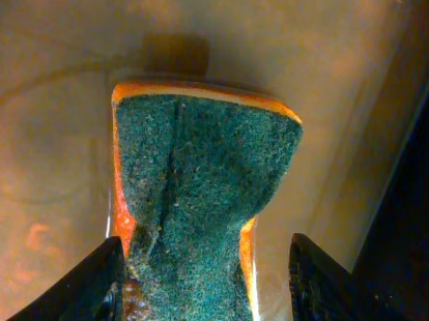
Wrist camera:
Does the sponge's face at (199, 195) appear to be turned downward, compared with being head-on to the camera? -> yes
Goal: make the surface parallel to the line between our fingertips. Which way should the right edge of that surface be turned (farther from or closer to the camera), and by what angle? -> turn it closer to the camera by 8°
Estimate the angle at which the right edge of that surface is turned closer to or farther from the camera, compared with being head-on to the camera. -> farther by 7°
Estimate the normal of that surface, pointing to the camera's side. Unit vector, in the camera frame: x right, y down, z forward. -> [0.15, 0.33, -0.93]
